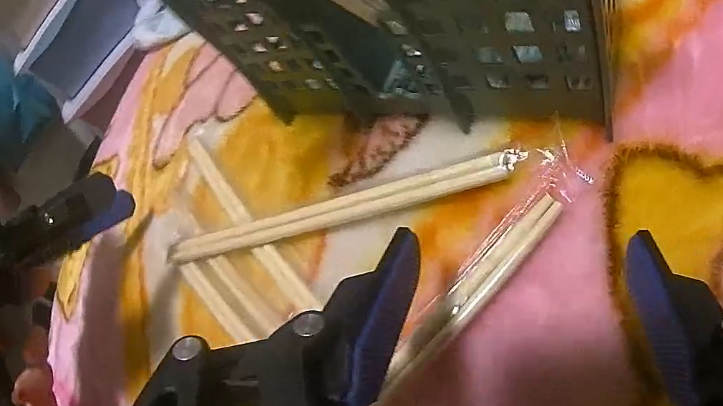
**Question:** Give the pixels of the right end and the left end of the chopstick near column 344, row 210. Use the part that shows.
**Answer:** column 523, row 160 and column 168, row 255

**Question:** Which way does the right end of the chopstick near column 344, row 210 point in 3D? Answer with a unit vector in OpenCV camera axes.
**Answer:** x=0.86, y=-0.24, z=-0.46

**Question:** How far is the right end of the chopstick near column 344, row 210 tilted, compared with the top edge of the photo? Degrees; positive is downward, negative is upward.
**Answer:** -15

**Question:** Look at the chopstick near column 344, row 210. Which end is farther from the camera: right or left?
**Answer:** the left end

